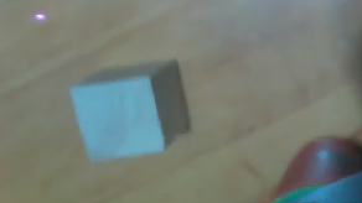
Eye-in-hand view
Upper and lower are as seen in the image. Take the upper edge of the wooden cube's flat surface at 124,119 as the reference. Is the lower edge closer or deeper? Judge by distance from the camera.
Deeper
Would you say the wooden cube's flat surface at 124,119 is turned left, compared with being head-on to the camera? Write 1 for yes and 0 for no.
1
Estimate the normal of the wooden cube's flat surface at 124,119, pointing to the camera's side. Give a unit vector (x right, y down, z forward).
(-0.25, 0.31, -0.92)
